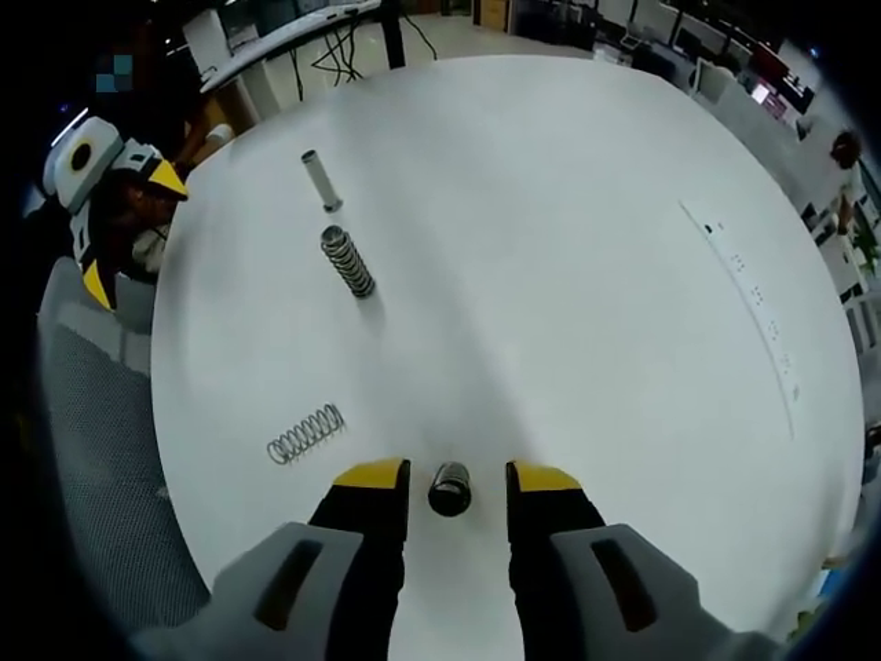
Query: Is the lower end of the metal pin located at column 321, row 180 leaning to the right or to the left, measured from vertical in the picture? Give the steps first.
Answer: Ends: lower column 336, row 209; upper column 306, row 152
Result: to the right
